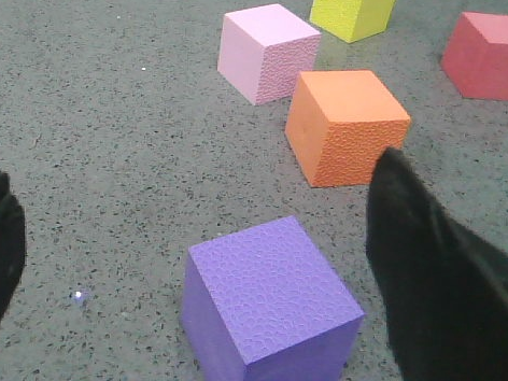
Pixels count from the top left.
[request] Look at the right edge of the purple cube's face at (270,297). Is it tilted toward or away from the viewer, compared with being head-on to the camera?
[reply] Away
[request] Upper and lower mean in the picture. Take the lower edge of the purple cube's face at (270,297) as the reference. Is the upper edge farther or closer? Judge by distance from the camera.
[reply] Farther
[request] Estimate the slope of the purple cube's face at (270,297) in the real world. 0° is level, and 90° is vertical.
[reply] 0 deg
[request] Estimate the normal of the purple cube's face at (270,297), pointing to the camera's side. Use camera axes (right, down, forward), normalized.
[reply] x=0.15, y=-0.70, z=-0.70
